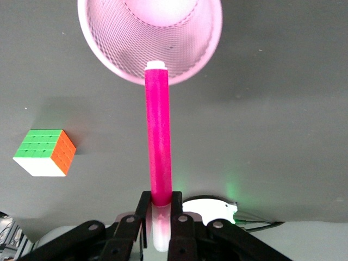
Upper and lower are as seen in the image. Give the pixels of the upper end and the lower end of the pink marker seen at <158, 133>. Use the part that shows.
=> <156, 61> and <161, 206>
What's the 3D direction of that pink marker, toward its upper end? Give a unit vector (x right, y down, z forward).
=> [-0.02, -0.96, -0.28]
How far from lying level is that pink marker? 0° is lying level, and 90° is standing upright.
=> 33 deg
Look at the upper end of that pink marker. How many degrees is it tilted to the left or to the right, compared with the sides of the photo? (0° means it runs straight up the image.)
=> to the left by 2 deg
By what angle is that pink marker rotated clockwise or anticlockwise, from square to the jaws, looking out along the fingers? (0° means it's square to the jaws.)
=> 0 deg
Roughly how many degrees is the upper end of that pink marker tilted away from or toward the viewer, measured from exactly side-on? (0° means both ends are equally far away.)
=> toward the viewer by 19 deg
